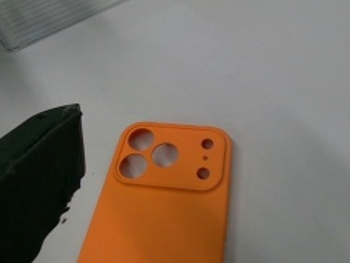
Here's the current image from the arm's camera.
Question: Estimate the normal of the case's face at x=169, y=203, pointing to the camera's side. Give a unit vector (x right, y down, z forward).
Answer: (-0.14, -0.51, -0.85)

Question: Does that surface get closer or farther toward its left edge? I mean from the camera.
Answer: farther

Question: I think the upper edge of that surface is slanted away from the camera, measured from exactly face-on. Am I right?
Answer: yes

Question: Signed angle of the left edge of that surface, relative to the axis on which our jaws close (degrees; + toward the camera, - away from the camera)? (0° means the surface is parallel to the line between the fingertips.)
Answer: -4

